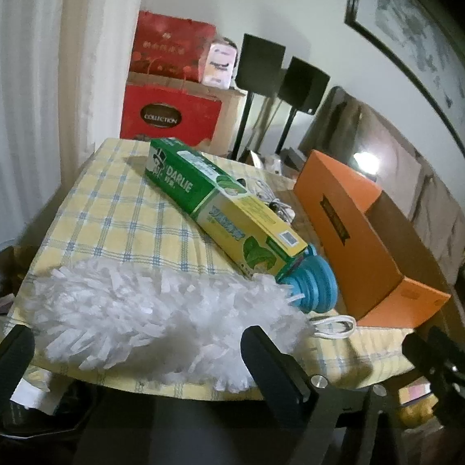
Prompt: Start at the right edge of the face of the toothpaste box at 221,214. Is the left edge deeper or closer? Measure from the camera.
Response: Deeper.

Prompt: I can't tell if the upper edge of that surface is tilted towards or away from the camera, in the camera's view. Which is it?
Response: Towards the camera.

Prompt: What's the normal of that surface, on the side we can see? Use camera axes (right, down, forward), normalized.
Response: (-0.61, 0.20, -0.77)

